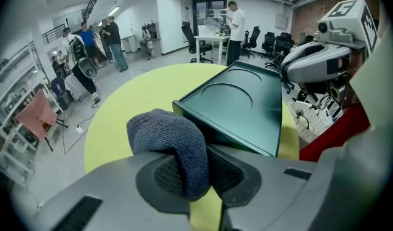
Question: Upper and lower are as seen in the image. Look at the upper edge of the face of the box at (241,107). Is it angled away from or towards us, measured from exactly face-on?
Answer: away

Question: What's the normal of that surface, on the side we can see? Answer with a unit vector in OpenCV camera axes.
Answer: [-0.02, -0.64, -0.77]

